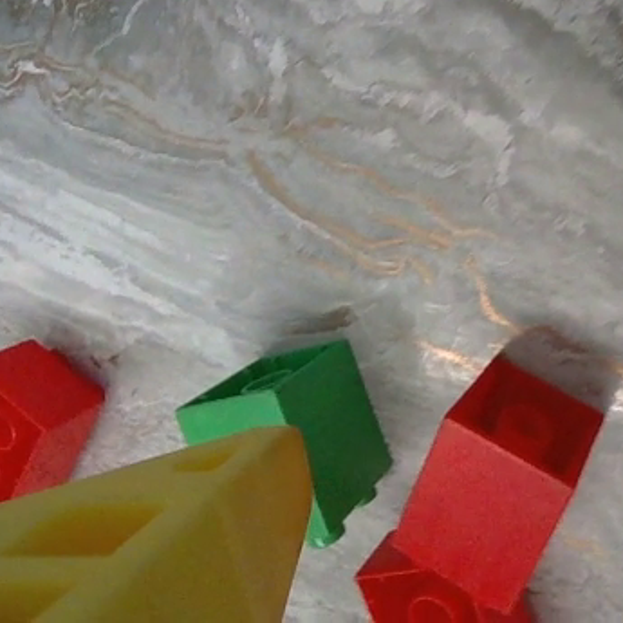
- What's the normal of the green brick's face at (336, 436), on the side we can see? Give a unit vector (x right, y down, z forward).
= x=0.74, y=-0.19, z=-0.64
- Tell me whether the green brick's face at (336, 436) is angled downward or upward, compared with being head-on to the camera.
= up
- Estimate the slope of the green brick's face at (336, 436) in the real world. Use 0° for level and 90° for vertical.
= 89 degrees
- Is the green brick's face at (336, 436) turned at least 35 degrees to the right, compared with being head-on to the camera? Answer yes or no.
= yes
